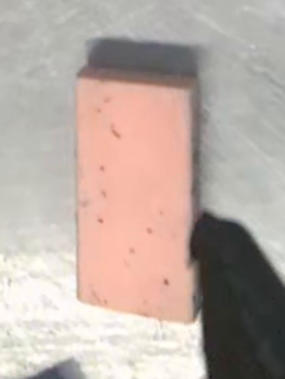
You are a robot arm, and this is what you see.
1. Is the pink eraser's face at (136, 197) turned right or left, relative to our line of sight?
left
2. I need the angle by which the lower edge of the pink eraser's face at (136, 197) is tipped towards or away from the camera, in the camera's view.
away by 21 deg
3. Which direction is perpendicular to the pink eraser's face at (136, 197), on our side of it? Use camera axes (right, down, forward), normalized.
(-0.23, 0.35, -0.91)
